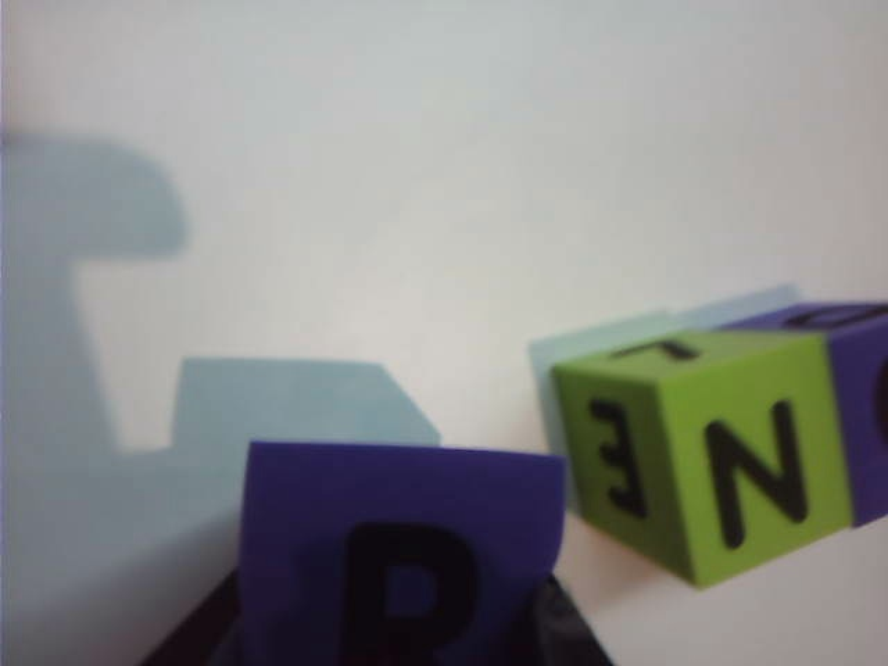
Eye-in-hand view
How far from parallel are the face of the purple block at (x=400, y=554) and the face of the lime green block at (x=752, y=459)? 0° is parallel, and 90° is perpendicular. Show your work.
Normal (right, down, forward): [0.07, -0.24, -0.97]
Other normal: [0.30, 0.01, -0.95]
Result: 19 degrees.

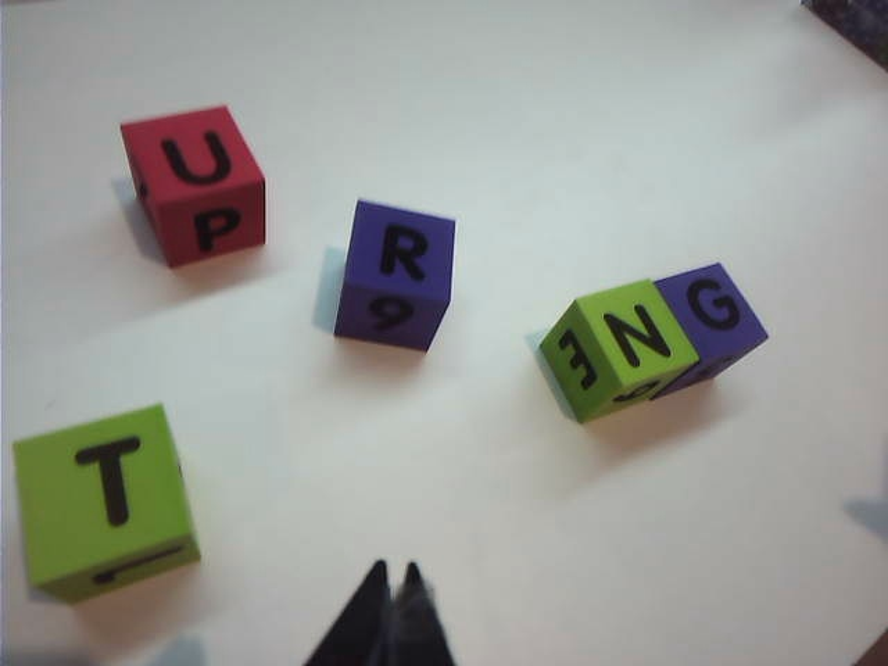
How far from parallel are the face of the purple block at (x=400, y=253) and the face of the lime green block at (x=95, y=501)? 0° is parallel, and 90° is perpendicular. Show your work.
Normal (right, down, forward): [0.23, -0.48, -0.85]
Other normal: [0.25, -0.48, -0.84]
Result: 1 degree.

